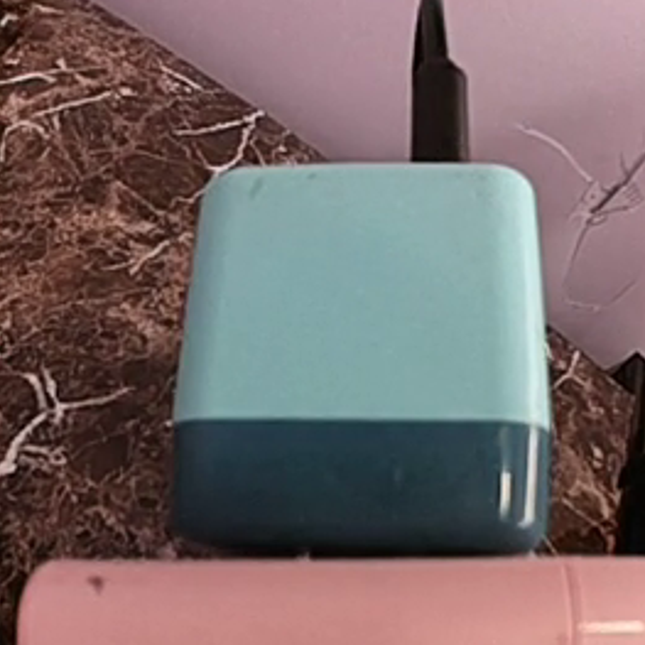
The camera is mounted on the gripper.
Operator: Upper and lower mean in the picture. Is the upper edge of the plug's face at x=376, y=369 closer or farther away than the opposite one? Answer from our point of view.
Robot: Farther away
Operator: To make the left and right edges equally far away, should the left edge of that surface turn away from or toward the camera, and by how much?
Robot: Turn it 4 deg toward the camera
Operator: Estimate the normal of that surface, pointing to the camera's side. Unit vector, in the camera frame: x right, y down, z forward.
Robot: x=-0.13, y=-0.37, z=-0.92
